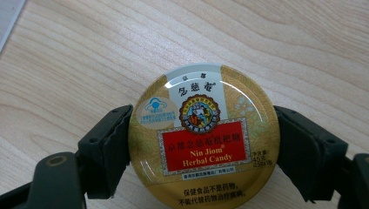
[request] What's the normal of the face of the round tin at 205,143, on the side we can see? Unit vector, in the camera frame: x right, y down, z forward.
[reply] (0.00, 0.03, -1.00)
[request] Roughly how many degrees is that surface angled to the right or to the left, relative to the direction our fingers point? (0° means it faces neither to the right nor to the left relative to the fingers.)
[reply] 0 degrees.
